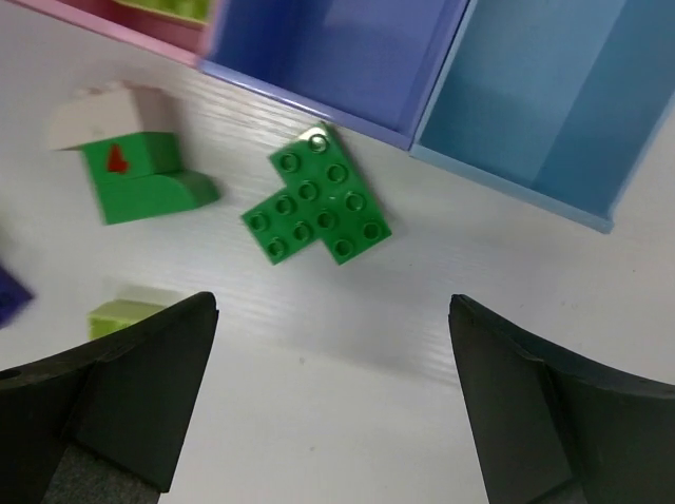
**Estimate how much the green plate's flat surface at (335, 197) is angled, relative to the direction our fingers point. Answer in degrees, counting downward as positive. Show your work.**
Normal (right, down, forward): [-0.09, 0.27, -0.96]
Fingers: [0.02, -0.77, 0.64]
Result: -35

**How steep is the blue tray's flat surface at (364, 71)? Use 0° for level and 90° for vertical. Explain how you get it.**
Normal (right, down, forward): [-0.09, 0.26, -0.96]
Up: [-0.09, 0.27, -0.96]
Result: 0°

